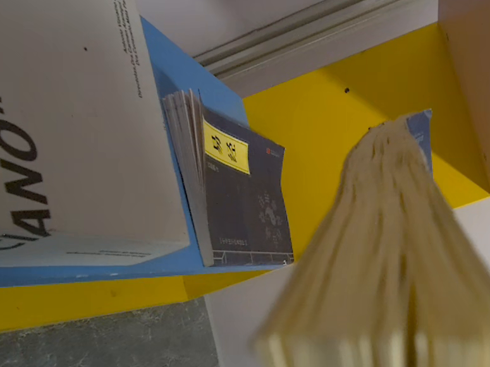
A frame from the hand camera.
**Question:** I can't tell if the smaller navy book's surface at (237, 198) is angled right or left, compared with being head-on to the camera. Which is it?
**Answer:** Right.

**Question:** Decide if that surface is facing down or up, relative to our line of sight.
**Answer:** Up.

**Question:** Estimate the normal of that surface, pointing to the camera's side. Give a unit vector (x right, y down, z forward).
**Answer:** [0.88, -0.27, -0.38]

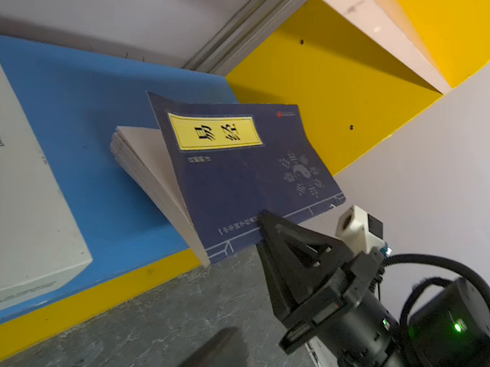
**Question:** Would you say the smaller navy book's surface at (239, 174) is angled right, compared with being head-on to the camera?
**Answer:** Yes.

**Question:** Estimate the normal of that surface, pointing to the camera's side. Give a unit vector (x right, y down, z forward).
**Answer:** [0.59, -0.44, -0.68]

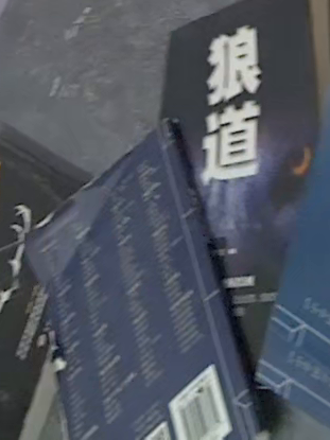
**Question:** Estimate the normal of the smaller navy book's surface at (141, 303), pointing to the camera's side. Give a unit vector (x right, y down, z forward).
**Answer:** [-0.65, -0.24, -0.72]

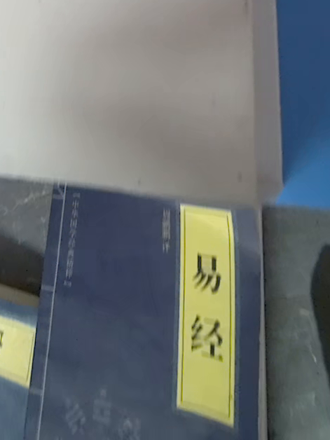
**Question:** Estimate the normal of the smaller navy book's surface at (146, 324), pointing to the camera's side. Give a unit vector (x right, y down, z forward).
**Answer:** [-0.28, 0.01, -0.96]

